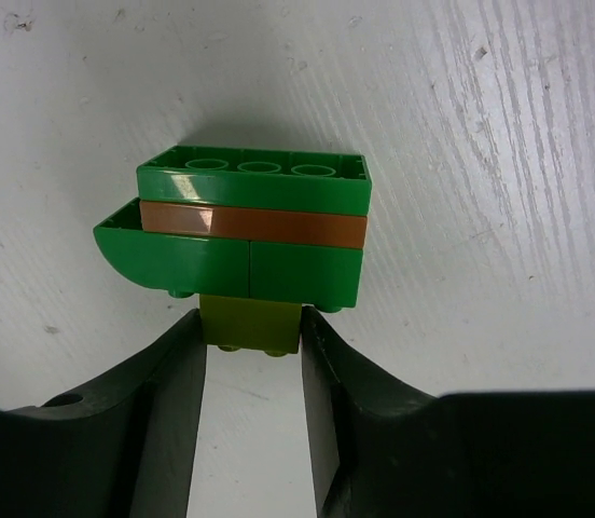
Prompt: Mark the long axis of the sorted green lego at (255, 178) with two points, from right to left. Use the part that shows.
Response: (371, 189) and (137, 167)

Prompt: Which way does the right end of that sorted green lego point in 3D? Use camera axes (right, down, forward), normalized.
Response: (0.99, 0.12, -0.08)

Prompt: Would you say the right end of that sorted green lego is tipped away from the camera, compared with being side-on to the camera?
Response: No.

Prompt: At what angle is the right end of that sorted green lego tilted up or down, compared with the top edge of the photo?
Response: 5° down.

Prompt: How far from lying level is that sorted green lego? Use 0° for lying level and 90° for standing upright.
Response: 2°.

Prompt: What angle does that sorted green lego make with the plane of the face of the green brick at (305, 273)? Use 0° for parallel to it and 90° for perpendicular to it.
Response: 4°.

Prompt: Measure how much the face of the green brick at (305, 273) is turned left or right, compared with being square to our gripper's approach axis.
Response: 6° left.

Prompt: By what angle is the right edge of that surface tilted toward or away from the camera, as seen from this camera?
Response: 2° toward the camera.

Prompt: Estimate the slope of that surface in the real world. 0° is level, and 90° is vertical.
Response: 3°.

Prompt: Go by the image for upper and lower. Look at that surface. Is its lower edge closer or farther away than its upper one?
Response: Farther away.

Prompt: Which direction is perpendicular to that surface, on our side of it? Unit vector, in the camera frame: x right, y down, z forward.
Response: (-0.04, 0.42, -0.91)

